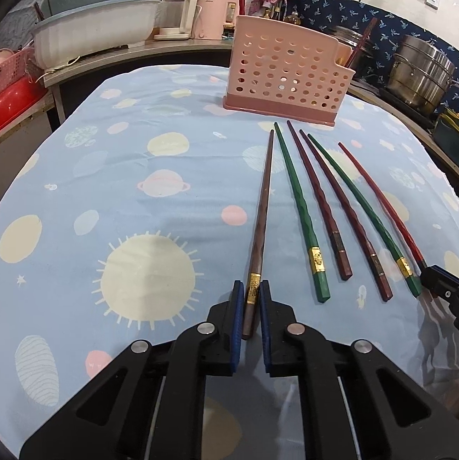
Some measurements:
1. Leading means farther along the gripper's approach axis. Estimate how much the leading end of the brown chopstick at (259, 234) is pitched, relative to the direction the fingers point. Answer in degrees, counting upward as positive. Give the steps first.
Ends: upper (272, 129); lower (245, 339)
Axis, lower to upper (right, down, forward): (0.18, -0.77, 0.61)
Fingers: (0.08, -0.27, 0.96)
Result: 36
